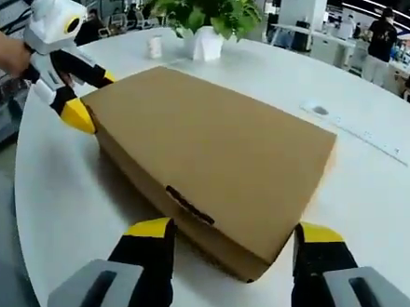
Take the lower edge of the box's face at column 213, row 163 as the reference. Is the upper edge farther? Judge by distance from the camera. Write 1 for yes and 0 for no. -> 1
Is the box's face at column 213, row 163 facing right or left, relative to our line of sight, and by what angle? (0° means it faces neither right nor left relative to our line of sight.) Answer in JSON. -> {"direction": "none", "degrees": 0}
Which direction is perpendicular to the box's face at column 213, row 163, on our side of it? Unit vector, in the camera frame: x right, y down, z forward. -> [-0.02, -0.73, -0.69]
